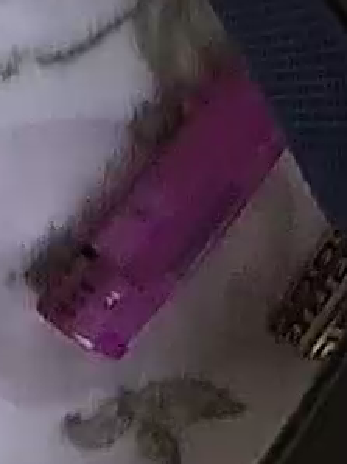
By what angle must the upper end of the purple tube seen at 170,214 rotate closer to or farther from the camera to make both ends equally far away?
Turn it farther from the camera by 2°
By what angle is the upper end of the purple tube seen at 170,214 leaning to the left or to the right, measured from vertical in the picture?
Right by 37°
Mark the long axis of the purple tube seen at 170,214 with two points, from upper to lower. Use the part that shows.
262,84 and 69,338
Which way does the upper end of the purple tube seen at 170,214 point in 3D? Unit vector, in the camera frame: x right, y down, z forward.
(0.57, -0.82, -0.04)
